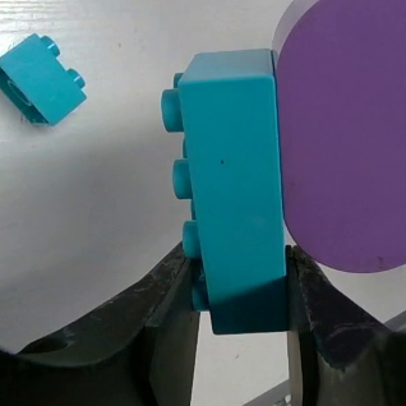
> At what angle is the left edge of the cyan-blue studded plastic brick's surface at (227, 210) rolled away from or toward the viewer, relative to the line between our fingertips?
0 deg
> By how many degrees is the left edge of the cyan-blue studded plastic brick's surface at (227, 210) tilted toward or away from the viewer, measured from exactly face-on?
away by 4 deg
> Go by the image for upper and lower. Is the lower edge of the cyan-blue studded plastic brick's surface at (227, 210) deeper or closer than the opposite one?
deeper
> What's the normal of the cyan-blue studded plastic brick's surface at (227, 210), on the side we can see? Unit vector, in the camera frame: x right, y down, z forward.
[-0.11, 0.46, -0.88]
